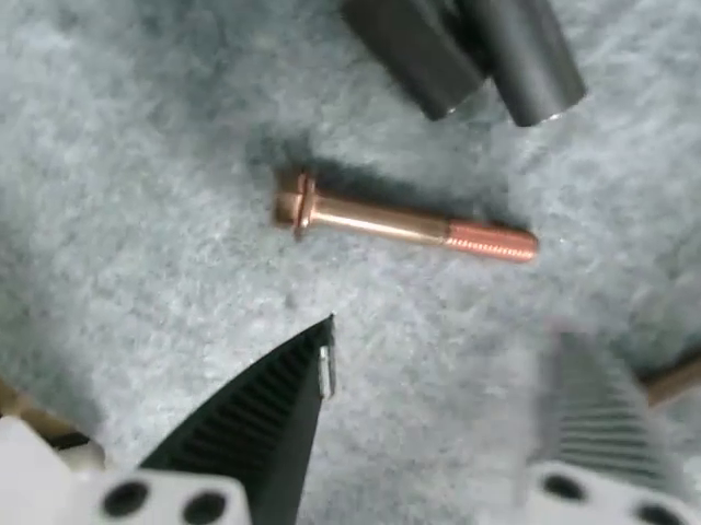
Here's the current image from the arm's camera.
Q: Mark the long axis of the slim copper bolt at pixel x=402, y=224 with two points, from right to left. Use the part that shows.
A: x=537, y=250 and x=275, y=199
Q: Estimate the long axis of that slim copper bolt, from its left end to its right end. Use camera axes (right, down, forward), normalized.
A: x=0.97, y=0.18, z=0.16
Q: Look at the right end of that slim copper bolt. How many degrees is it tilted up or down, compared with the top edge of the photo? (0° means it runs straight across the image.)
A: 11 degrees down
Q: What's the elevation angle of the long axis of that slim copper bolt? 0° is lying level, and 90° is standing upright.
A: 1 degree
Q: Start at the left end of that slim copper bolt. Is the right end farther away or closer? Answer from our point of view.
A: Farther away
